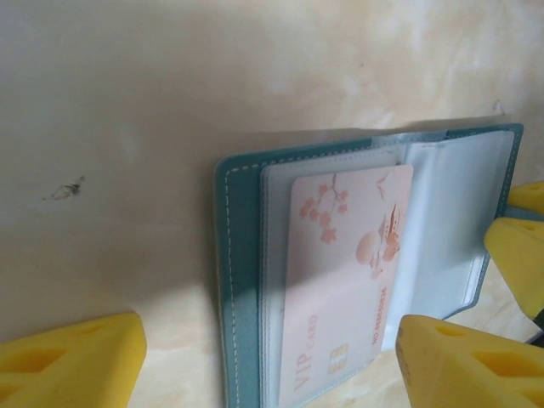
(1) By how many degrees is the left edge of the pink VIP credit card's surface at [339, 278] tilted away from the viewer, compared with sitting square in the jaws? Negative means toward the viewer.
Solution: -31
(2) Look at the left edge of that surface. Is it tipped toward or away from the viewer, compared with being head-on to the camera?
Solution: toward
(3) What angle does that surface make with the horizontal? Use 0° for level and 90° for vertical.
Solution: 1°
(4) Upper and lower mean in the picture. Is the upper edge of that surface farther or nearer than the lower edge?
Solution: nearer
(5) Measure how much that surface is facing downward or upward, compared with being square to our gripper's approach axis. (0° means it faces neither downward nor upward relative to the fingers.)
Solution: 6° up
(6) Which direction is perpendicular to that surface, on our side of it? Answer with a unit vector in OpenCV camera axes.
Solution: [0.52, 0.29, -0.80]
